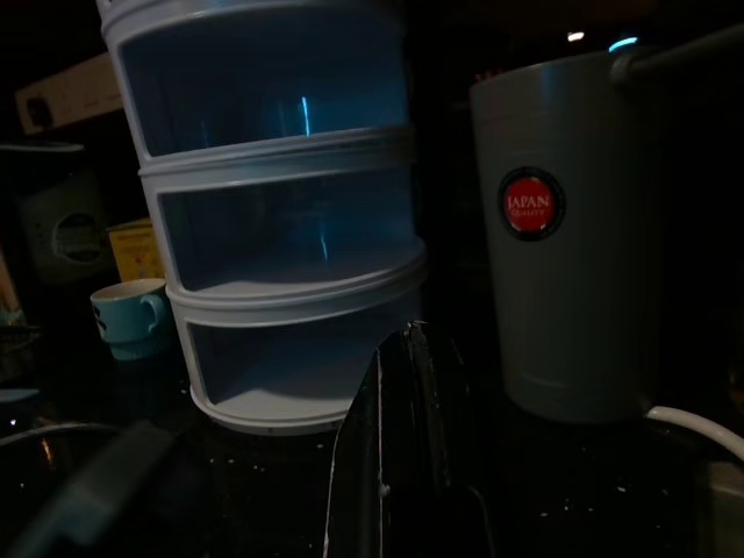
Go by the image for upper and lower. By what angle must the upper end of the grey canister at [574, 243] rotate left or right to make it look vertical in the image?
turn it right by 3 degrees
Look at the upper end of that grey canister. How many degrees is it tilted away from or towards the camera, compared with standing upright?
towards by 1 degree
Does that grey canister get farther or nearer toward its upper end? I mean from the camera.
nearer
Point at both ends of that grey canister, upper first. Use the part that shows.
[565, 58] and [583, 423]
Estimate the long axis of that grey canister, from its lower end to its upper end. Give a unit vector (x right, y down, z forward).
x=-0.17, y=-0.94, z=-0.29
